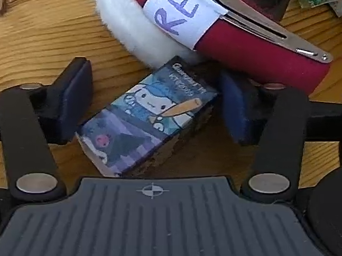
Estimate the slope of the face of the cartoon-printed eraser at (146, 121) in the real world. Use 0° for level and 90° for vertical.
10°
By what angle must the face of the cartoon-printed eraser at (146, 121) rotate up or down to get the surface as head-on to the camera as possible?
turn it down by 14°
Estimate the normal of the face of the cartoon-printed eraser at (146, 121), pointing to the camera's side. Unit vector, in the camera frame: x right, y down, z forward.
[-0.02, -0.23, -0.97]
